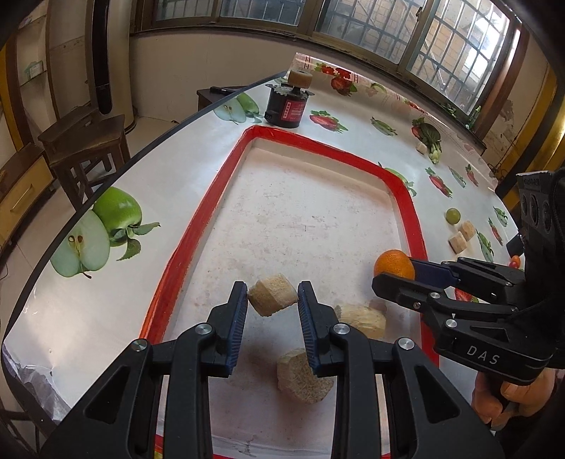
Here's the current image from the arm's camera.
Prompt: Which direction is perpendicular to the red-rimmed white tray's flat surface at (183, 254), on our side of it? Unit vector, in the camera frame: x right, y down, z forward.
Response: [0.99, 0.12, -0.10]

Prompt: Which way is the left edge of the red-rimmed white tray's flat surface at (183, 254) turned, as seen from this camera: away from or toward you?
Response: Toward me

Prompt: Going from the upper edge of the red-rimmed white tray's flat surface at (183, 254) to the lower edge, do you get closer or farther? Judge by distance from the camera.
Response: Farther

